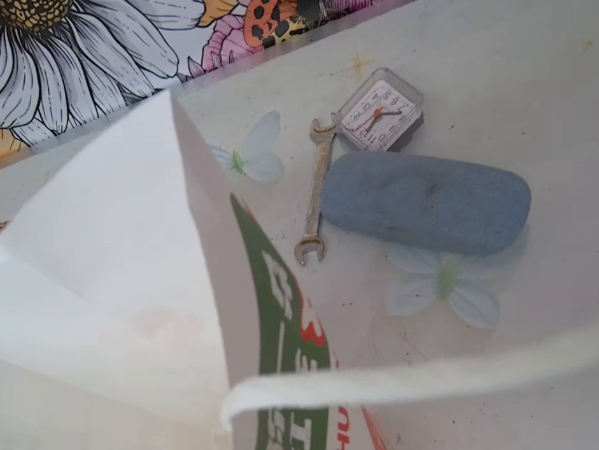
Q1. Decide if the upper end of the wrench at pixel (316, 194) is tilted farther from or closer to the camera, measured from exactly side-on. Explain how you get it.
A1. Ends: upper (326, 112); lower (307, 266)
Axis, lower to upper (right, down, forward): x=0.11, y=-0.80, z=0.59
Result: farther

